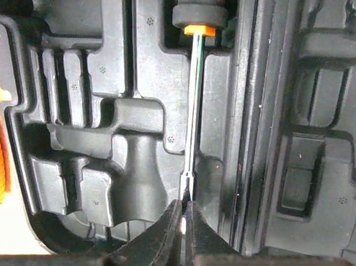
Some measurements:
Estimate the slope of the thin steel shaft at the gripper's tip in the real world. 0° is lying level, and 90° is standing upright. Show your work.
Ends: upper (199, 34); lower (186, 201)
Axis, lower to upper (right, down, forward): (0.07, -0.98, -0.19)
Up: (-0.39, 0.20, -0.90)
Result: 3 deg.
